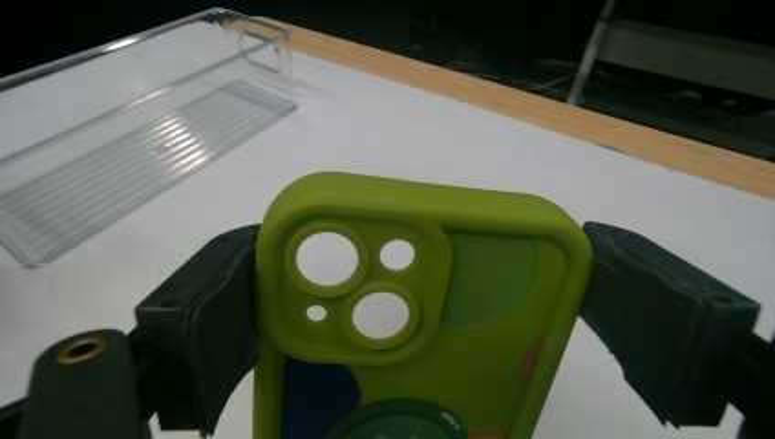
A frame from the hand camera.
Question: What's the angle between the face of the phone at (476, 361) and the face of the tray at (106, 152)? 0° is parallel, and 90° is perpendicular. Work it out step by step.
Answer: Normal (right, down, forward): x=0.06, y=0.31, z=-0.95
Other normal: x=0.03, y=-0.69, z=-0.72
Result: 62 deg.

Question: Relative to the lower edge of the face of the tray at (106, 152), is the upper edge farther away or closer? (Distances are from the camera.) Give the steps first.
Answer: Normal (right, down, forward): x=0.03, y=-0.69, z=-0.72
Result: Farther away.

